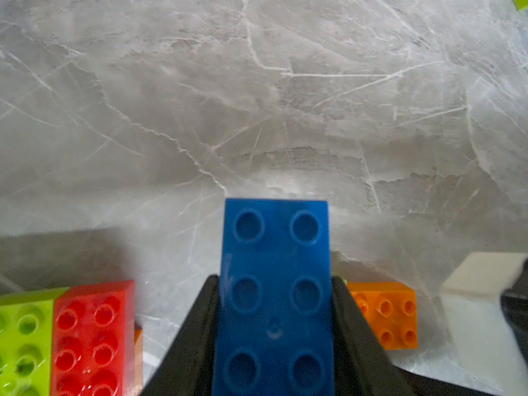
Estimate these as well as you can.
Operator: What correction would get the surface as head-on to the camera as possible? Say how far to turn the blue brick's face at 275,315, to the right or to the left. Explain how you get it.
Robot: Normal (right, down, forward): (0.05, -0.08, -1.00)
Result: turn it 5 degrees to the left
